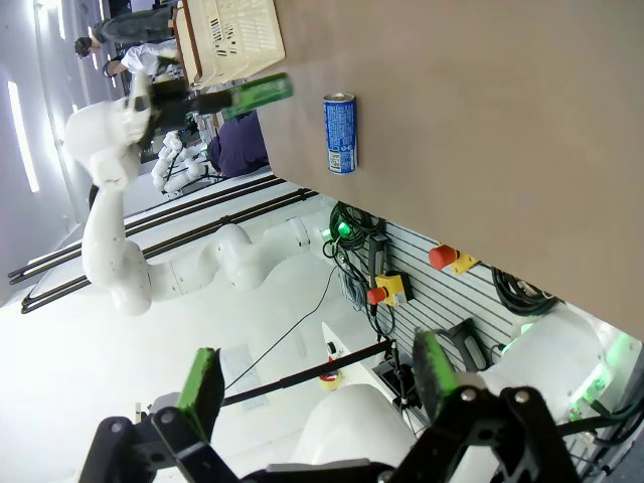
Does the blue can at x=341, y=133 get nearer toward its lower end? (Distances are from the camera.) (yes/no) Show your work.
Ends: lower x=343, y=173; upper x=339, y=93
Axis, upper to lower (right, down, forward): x=0.07, y=0.79, z=0.60
Result: no

